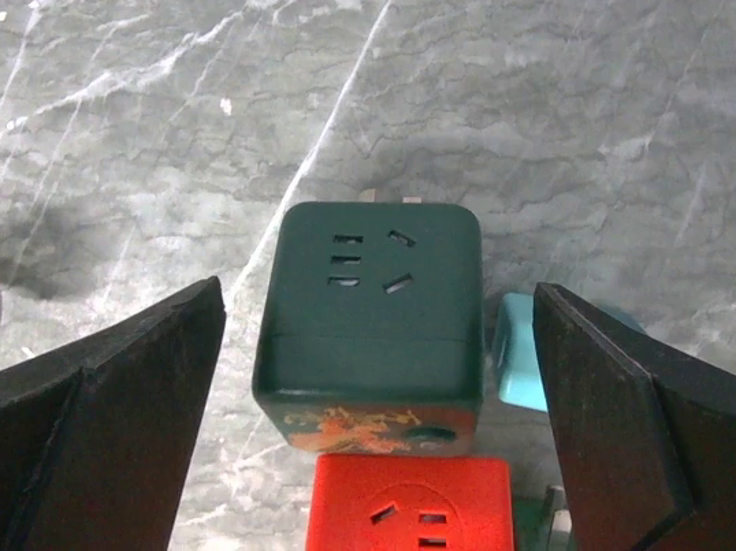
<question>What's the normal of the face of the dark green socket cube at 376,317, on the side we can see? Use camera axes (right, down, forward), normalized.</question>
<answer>(-0.09, -0.43, -0.90)</answer>
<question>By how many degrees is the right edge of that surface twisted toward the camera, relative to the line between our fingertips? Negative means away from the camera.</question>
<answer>2</answer>
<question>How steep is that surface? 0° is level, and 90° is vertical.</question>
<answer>41°</answer>
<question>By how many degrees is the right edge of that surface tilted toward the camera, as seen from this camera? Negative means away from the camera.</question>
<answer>5</answer>
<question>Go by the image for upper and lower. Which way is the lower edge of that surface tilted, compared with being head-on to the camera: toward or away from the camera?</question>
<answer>Toward</answer>
